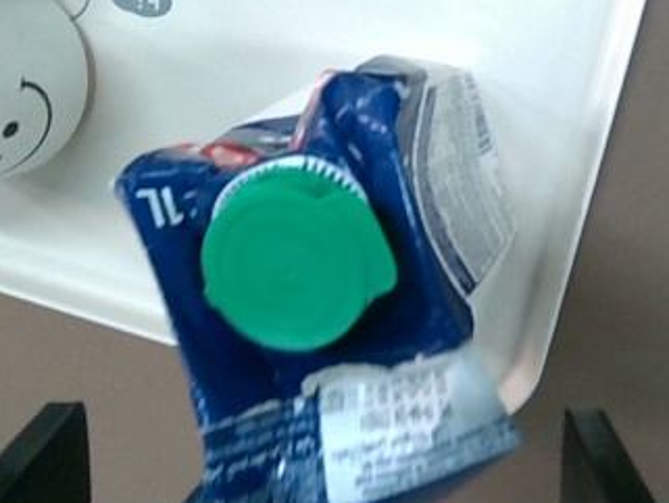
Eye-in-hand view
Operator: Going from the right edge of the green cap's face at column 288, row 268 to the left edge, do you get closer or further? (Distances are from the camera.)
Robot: further
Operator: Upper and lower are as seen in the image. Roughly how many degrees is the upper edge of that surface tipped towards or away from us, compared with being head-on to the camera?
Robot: towards by 15°
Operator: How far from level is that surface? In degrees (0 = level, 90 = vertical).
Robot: 1°
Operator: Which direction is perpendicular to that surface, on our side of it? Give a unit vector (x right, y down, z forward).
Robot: (-0.22, 0.23, -0.95)
